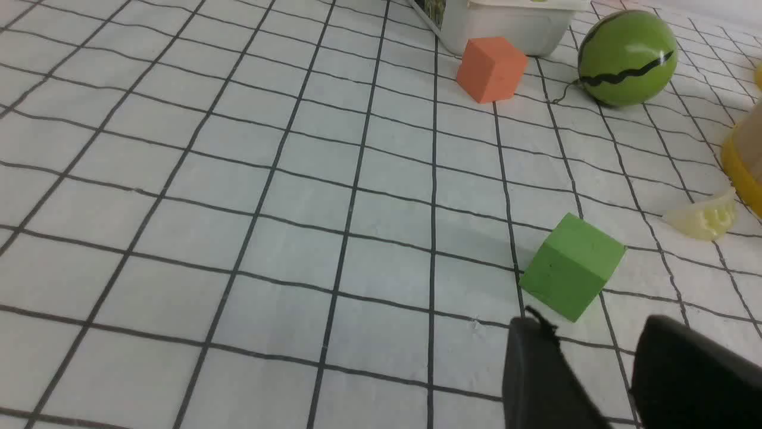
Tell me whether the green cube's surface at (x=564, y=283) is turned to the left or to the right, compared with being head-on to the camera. left
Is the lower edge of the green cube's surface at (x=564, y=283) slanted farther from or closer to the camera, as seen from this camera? farther
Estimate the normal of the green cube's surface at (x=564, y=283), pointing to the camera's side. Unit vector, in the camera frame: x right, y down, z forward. x=-0.58, y=0.42, z=-0.70
